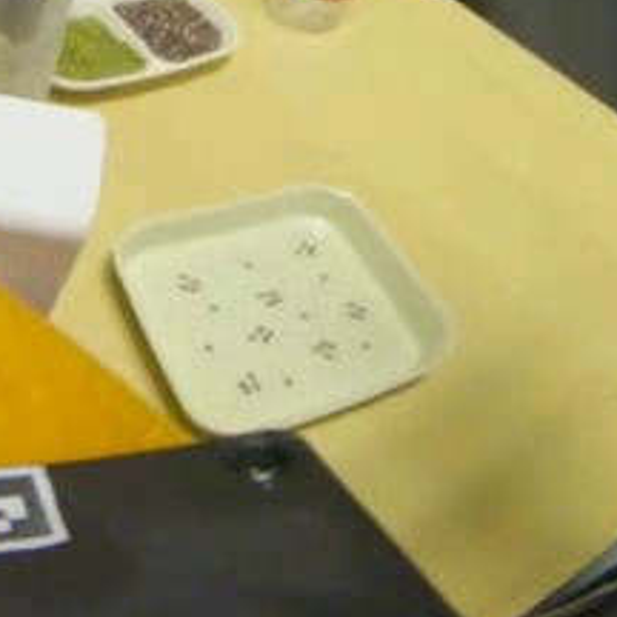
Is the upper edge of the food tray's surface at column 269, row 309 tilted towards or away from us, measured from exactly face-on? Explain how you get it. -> Normal (right, down, forward): [0.37, -0.55, -0.75]
Result: Away
